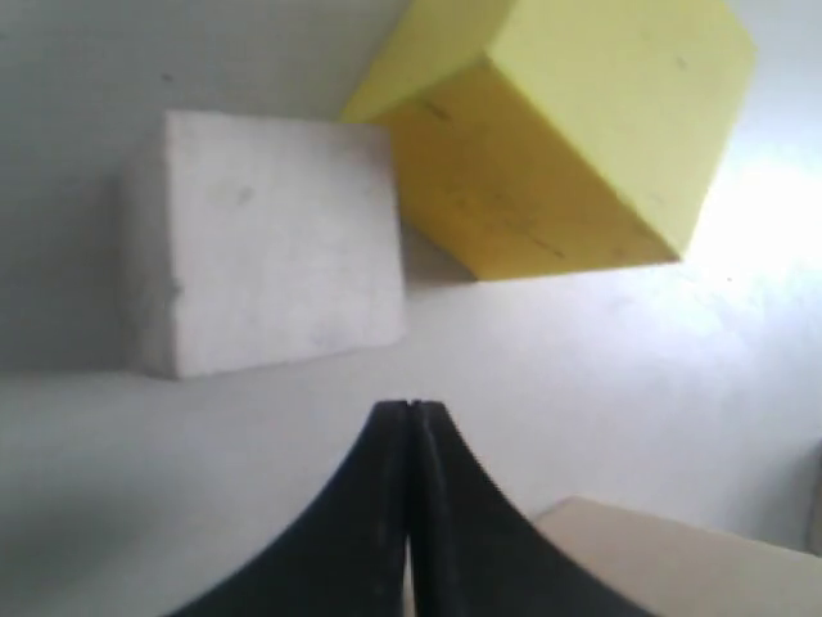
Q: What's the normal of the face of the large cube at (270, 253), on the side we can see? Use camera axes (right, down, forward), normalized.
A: x=0.56, y=-0.04, z=-0.83
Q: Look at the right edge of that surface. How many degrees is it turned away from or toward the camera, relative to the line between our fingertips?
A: 34 degrees away
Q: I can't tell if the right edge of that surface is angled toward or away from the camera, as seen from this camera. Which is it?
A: away
